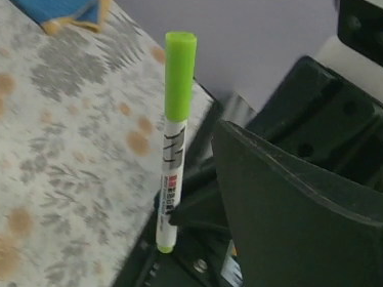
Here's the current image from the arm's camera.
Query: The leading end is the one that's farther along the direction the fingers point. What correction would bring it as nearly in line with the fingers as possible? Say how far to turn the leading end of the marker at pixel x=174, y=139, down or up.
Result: Turn it 75° down
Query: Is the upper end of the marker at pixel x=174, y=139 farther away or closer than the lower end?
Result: Closer
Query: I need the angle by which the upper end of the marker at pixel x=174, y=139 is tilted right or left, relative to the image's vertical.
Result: 5° right
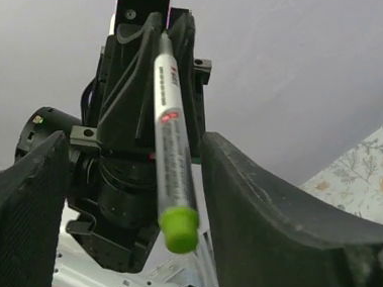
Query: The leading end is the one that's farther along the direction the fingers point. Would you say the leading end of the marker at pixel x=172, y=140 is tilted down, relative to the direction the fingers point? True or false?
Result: True
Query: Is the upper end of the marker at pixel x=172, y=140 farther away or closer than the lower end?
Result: Farther away
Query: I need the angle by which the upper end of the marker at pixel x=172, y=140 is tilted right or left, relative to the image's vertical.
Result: 5° left
